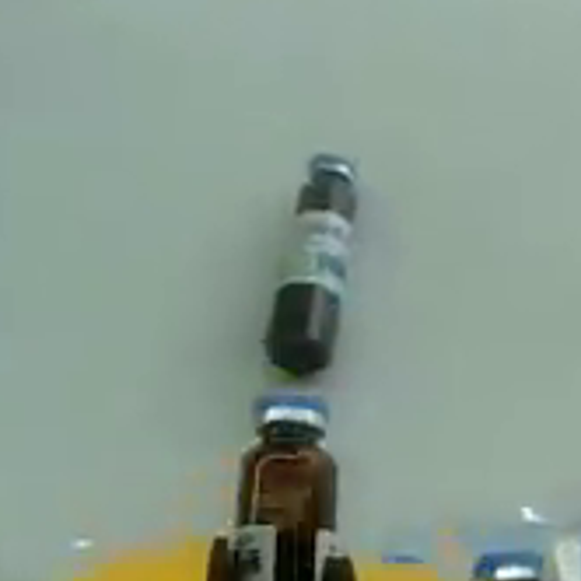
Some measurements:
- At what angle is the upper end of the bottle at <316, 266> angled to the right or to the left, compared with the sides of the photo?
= Right by 12 degrees
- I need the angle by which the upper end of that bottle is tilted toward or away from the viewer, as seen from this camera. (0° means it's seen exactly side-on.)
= Away by 37 degrees
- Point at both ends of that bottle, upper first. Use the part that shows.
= <339, 157> and <294, 375>
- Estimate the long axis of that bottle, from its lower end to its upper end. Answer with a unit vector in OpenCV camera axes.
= [0.18, -0.81, 0.56]
